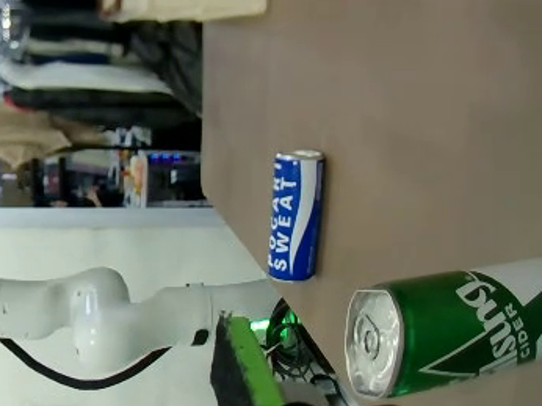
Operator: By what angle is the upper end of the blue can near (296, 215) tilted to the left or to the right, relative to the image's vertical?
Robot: 4 deg right
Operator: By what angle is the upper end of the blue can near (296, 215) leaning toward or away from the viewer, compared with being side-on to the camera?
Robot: 10 deg toward
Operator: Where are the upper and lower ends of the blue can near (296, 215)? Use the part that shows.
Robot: (299, 150) and (290, 281)
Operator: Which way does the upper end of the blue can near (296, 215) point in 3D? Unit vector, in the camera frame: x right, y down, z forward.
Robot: [0.05, -0.99, -0.15]
